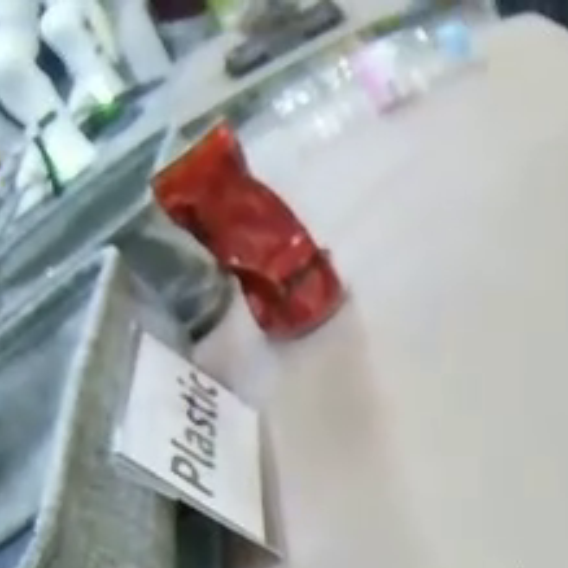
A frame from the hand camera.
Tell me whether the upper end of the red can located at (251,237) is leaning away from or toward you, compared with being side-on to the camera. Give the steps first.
Ends: upper (179,152); lower (325,322)
Axis, lower to upper (right, down, forward): [-0.64, -0.70, -0.32]
Result: toward

